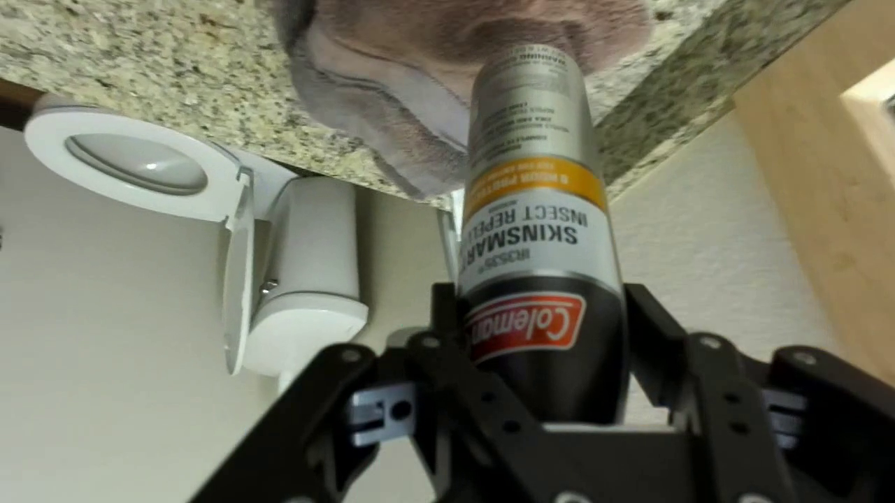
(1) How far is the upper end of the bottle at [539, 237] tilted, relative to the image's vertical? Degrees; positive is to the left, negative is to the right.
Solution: 4
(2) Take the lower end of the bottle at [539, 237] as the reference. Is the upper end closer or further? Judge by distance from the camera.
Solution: further
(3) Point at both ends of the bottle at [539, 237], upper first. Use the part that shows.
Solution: [524, 45] and [553, 426]
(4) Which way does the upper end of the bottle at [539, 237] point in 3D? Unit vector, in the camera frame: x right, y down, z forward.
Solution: x=0.04, y=-0.82, z=0.57
